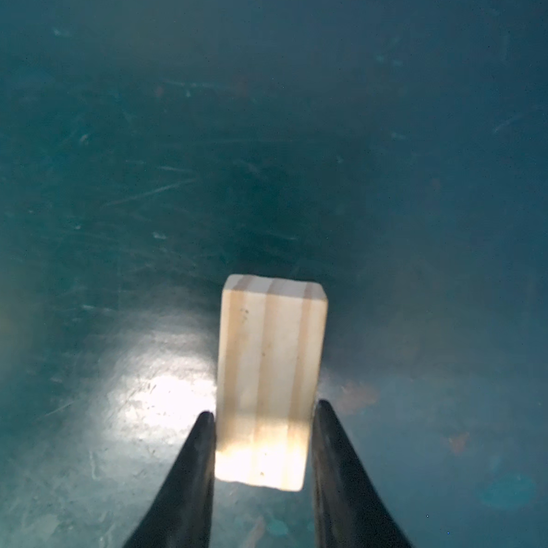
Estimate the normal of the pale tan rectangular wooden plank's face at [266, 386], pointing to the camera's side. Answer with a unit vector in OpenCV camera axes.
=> [0.01, 0.24, -0.97]
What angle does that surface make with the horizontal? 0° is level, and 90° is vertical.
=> 4°
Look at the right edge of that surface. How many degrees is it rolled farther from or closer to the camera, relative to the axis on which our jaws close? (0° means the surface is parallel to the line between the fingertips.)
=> 4° closer to the camera
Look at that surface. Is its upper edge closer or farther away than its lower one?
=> Closer
